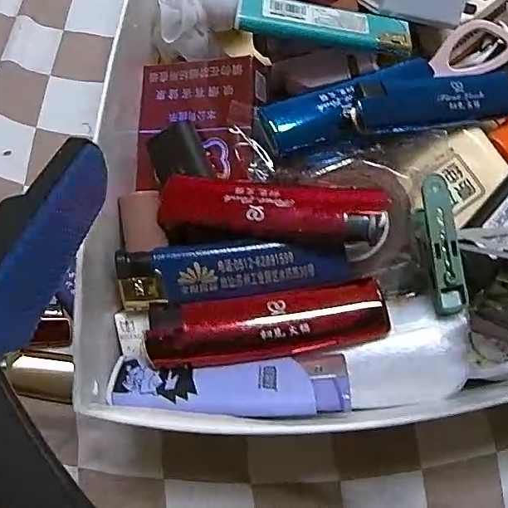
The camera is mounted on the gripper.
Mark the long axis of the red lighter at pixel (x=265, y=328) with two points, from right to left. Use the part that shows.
(x=385, y=304) and (x=143, y=340)
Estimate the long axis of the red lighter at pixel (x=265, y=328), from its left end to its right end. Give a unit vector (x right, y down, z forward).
(0.99, -0.15, 0.06)
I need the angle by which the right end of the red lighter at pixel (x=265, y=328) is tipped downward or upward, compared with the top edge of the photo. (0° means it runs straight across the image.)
Up by 8°.
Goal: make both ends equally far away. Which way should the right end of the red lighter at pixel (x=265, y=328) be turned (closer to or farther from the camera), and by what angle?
Turn it closer to the camera by 4°.
